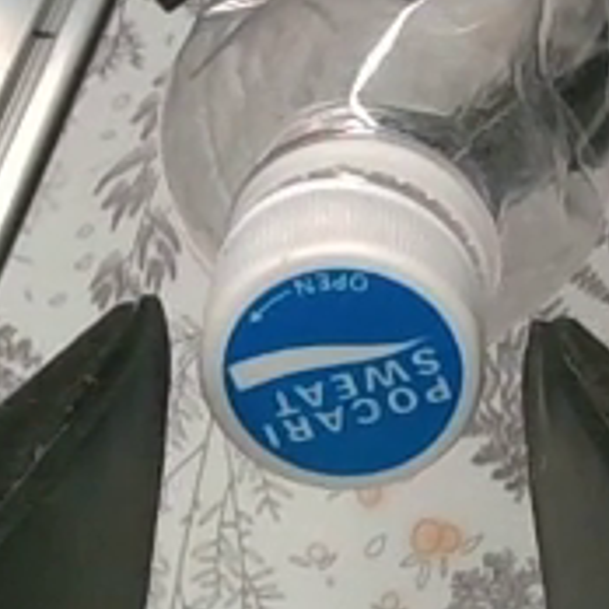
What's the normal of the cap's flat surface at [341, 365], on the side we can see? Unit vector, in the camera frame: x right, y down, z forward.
[-0.03, 0.48, -0.88]
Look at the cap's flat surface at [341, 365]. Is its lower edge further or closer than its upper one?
further
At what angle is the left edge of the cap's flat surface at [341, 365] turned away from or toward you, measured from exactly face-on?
0°
